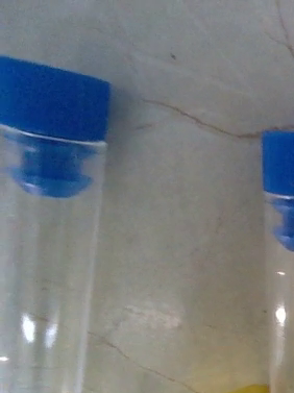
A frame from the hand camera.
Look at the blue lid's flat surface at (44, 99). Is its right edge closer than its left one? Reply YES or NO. YES
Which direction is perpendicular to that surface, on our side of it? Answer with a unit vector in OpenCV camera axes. [-0.31, 0.17, -0.94]
